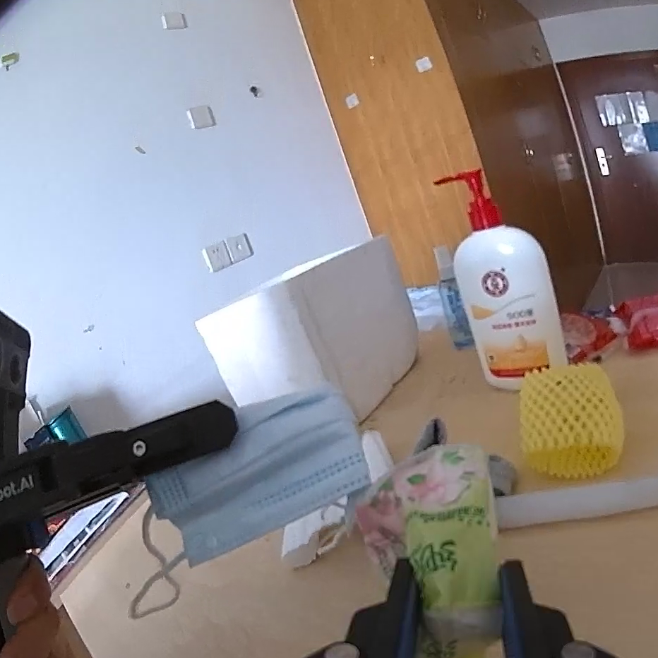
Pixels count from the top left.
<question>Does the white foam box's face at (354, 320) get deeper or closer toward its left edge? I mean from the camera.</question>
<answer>Closer</answer>
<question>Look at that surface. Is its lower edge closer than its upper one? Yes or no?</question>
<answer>Yes</answer>
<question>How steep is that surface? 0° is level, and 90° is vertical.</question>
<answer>89 degrees</answer>
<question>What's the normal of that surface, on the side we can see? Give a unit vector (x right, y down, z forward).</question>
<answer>[0.73, -0.14, -0.67]</answer>
